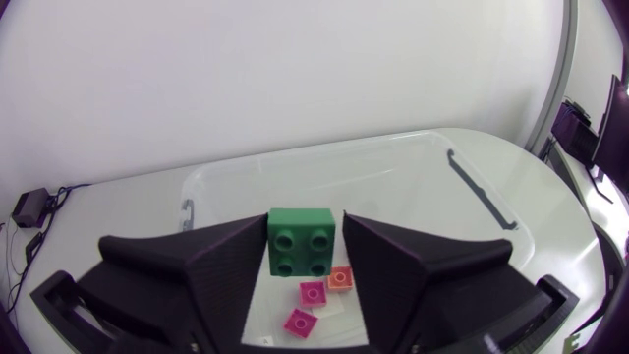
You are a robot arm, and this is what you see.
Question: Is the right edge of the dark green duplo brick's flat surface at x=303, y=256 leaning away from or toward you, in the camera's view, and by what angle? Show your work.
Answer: Normal (right, down, forward): x=0.05, y=0.26, z=-0.96
Result: 0°.

